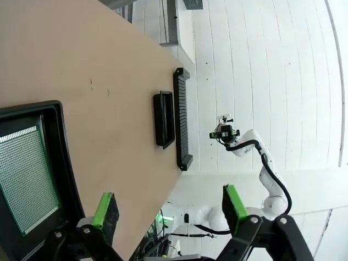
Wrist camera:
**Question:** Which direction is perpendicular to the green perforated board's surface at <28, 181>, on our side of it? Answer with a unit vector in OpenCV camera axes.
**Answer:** x=0.97, y=-0.01, z=-0.24

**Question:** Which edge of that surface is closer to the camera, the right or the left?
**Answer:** left

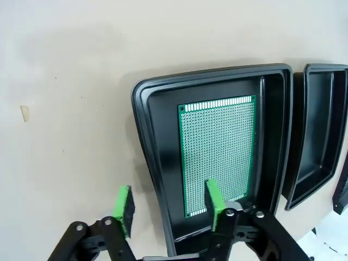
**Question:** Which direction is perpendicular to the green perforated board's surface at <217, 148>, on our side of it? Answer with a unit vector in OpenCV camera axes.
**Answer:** x=0.34, y=0.30, z=-0.89

